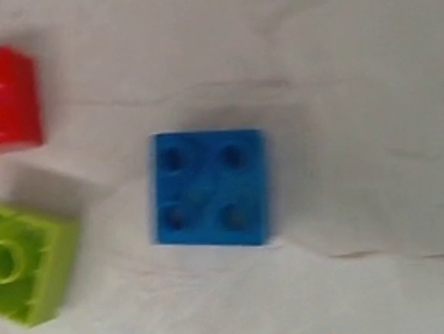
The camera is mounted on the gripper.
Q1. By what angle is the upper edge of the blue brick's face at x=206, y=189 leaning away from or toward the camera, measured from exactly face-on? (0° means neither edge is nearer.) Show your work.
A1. Normal (right, down, forward): (-0.15, -0.05, -0.99)
Result: 1° away from the camera

